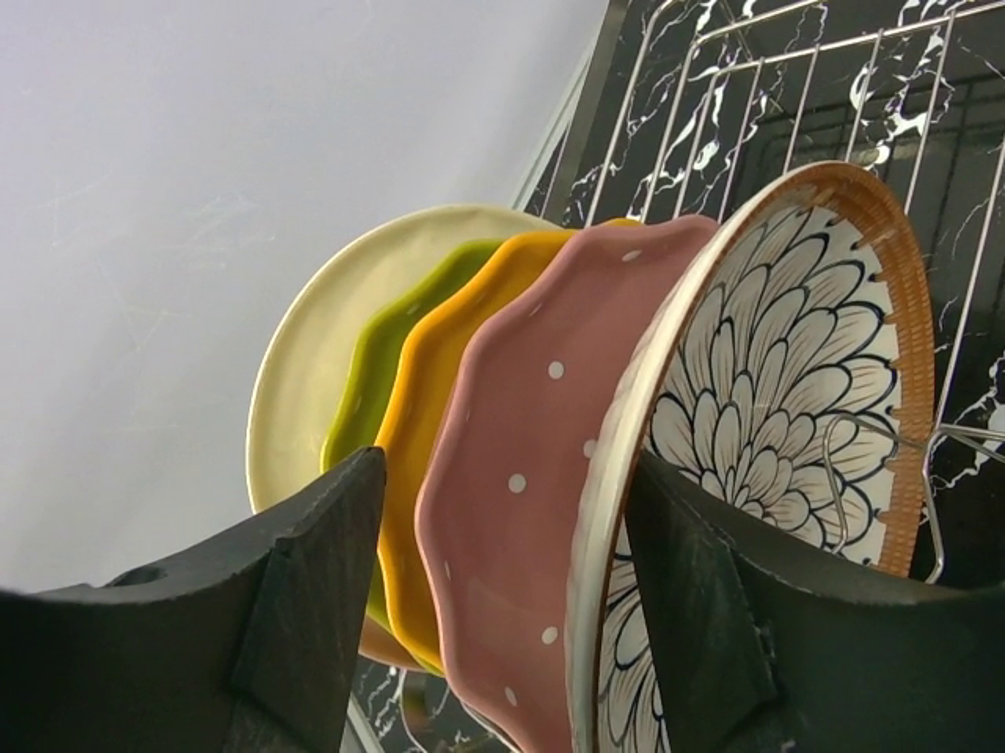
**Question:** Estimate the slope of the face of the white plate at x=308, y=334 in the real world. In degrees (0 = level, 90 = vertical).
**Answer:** 72 degrees.

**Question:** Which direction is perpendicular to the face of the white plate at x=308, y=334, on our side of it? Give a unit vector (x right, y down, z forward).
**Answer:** [0.42, 0.02, -0.91]

